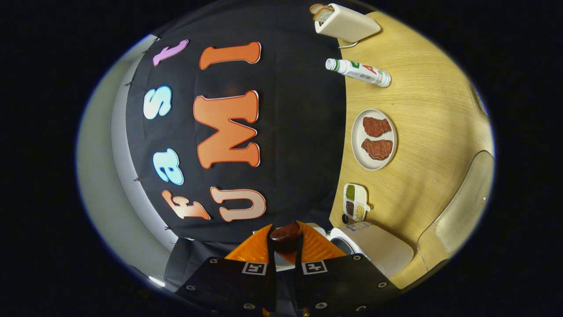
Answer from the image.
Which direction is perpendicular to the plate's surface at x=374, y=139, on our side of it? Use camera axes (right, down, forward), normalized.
x=-0.99, y=0.13, z=-0.05
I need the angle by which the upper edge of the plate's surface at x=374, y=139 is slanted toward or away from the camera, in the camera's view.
6° toward the camera
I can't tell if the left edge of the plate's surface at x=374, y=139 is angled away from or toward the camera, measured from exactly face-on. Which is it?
away from the camera
